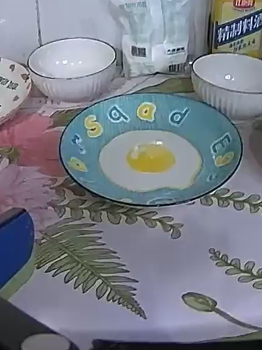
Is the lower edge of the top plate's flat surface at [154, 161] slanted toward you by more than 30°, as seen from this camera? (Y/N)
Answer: Y
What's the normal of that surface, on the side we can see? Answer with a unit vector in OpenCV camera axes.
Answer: (-0.01, -0.75, -0.67)
